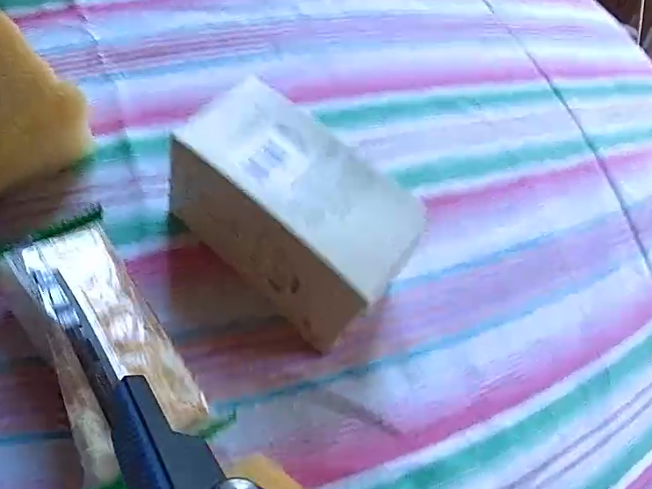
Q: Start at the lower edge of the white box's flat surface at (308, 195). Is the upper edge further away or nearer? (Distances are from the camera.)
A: further away
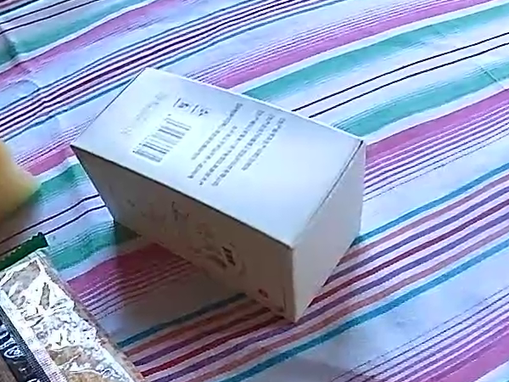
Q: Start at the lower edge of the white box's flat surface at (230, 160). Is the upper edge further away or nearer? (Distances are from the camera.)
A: further away
